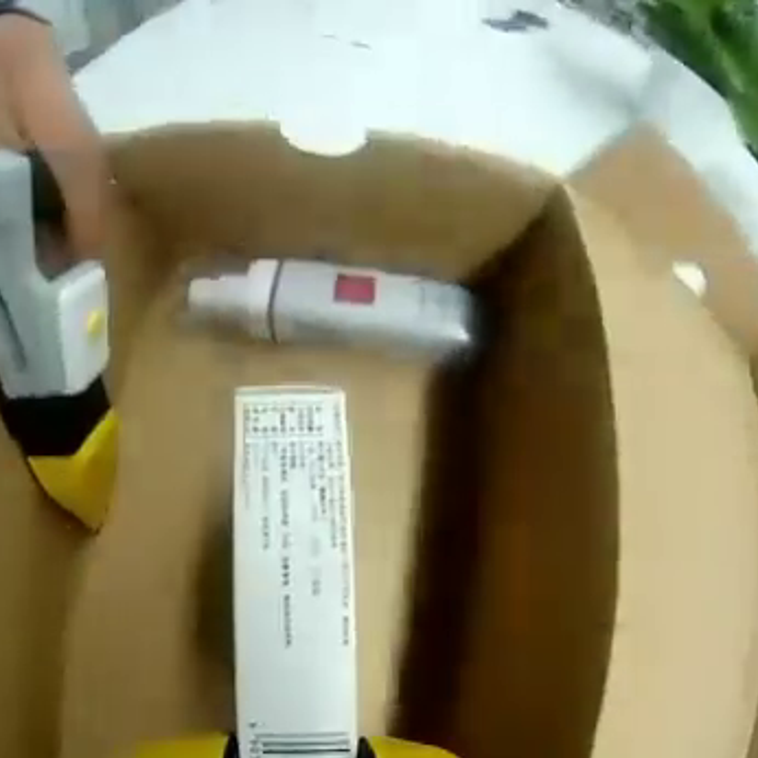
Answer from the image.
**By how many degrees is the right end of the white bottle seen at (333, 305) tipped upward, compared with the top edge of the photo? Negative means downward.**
-5

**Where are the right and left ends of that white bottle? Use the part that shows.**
(476, 324) and (189, 301)

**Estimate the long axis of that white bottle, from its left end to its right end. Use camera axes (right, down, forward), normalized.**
(0.99, 0.10, 0.10)

